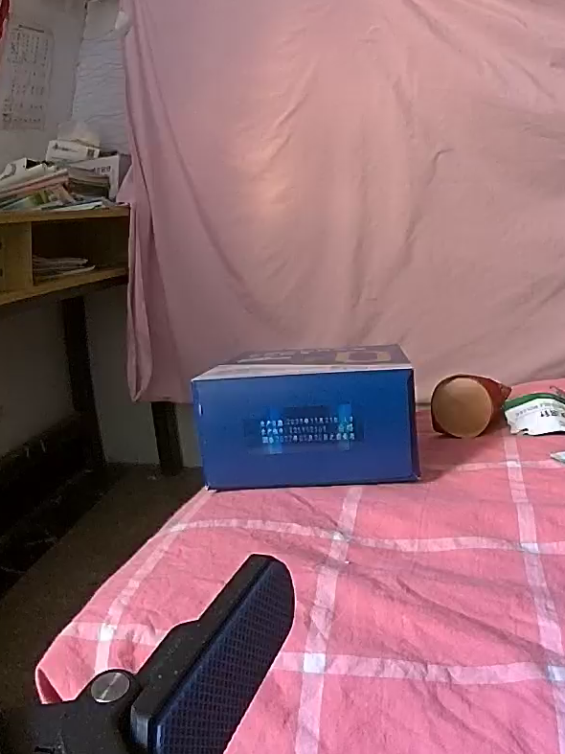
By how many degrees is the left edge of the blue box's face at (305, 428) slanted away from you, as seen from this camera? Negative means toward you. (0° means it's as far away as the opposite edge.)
6

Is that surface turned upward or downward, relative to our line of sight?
Down.

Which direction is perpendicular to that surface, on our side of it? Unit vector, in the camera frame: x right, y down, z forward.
x=-0.14, y=0.16, z=-0.98

